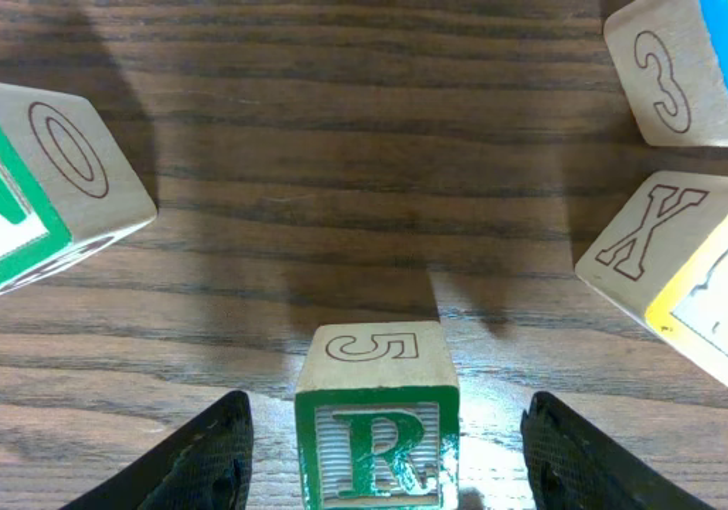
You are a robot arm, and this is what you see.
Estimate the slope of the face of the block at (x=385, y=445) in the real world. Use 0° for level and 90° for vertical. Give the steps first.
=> Normal (right, down, forward): [-0.02, 0.25, -0.97]
Up: [-0.04, 0.23, -0.97]
Result: 1 degree
